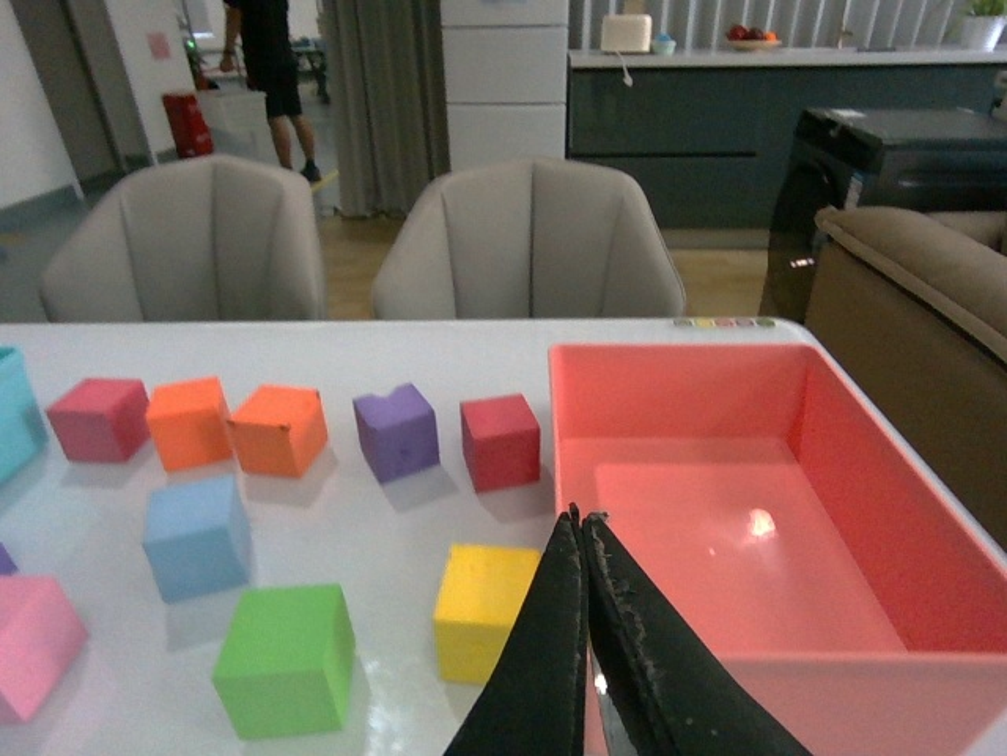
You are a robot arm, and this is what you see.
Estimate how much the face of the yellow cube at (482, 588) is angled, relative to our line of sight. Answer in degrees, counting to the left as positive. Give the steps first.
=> Normal (right, down, forward): x=-0.03, y=-0.86, z=-0.52
Result: 4
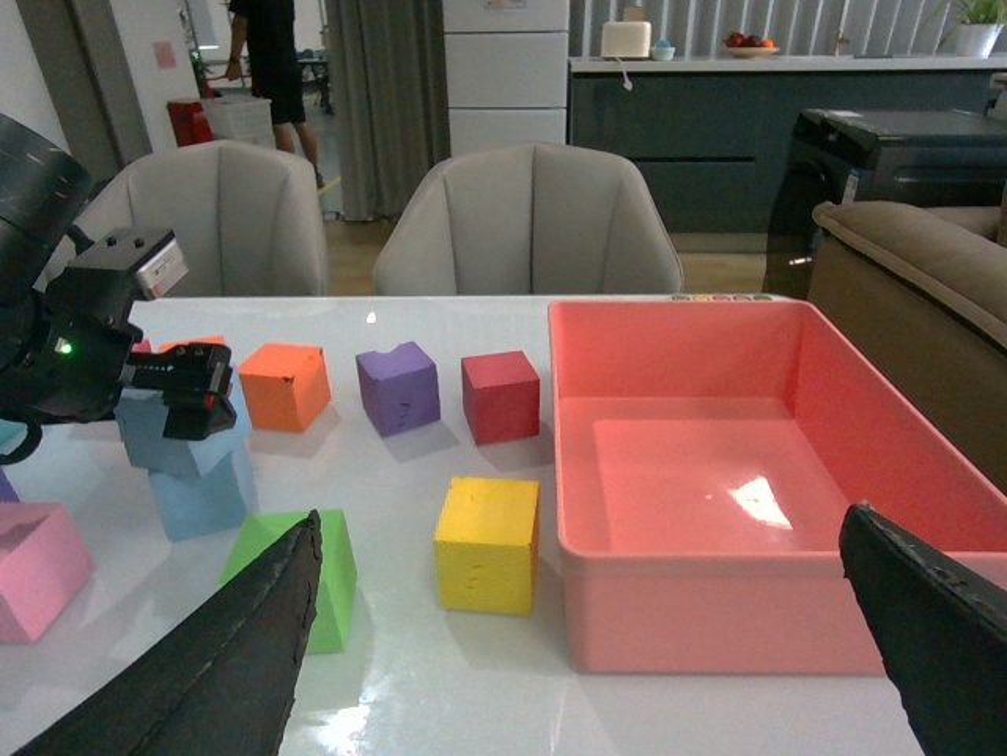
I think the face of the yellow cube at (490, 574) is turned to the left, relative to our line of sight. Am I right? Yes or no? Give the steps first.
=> Normal (right, down, forward): x=-0.15, y=0.49, z=-0.86
Result: Yes.
